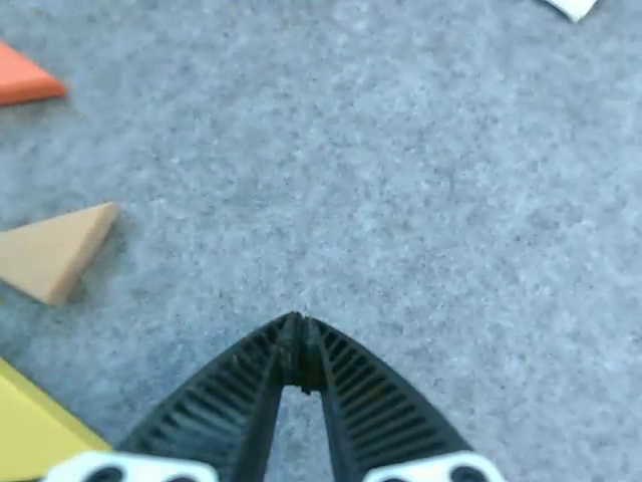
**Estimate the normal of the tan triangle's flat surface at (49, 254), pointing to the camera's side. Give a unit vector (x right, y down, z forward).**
(0.01, -0.16, -0.99)

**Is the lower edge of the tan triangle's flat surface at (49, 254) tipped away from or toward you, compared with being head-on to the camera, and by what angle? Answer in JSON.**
{"direction": "toward", "degrees": 9}

